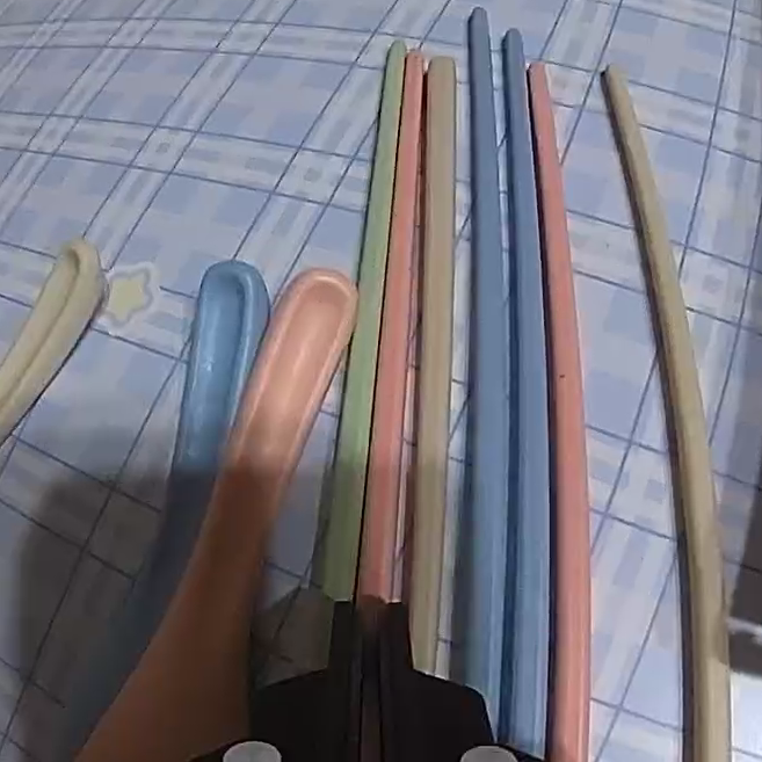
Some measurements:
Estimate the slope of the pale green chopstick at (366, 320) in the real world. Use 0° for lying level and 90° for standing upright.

1°.

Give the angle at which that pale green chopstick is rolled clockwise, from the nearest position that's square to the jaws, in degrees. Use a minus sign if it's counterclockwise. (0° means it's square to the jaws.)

7

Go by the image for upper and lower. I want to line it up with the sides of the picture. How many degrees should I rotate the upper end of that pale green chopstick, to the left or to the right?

Turn it 6° left.

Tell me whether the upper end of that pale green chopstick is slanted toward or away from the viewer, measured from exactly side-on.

Away.

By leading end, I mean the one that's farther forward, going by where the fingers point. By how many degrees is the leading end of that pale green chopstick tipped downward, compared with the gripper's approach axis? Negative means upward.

-57

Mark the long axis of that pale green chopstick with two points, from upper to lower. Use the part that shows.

(397, 42) and (335, 601)

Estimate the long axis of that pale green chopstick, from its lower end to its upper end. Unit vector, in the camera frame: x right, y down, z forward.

[0.09, -0.91, 0.39]

